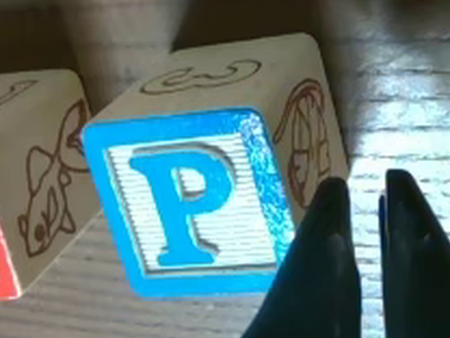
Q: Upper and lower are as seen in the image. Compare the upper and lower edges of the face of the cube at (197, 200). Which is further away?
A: lower
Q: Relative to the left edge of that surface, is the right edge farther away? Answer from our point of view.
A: no
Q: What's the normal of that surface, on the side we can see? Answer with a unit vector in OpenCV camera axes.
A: (-0.33, 0.48, -0.81)
